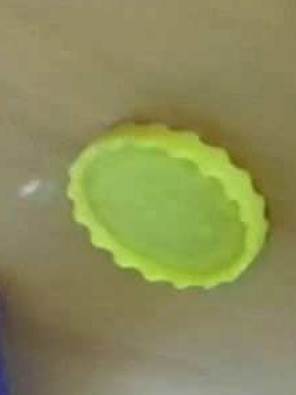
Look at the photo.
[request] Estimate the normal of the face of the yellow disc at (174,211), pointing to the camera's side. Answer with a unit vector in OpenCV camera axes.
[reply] x=-0.47, y=0.54, z=-0.70
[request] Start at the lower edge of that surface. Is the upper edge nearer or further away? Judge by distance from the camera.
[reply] Nearer.
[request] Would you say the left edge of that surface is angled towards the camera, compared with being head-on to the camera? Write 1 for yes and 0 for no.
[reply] 0
